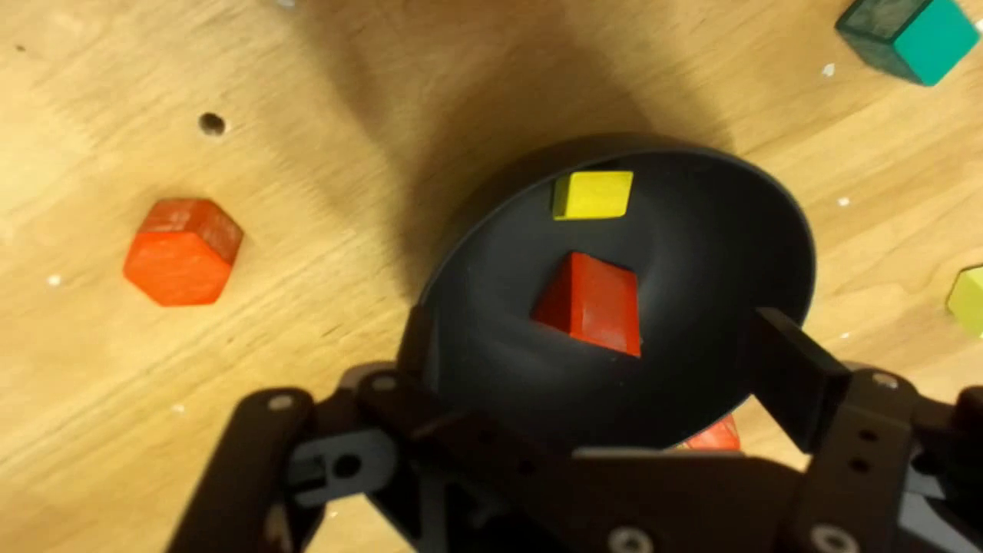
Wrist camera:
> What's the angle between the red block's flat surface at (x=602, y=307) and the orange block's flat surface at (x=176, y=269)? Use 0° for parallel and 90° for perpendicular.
60 degrees
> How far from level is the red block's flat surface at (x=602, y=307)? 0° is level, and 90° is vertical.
59 degrees
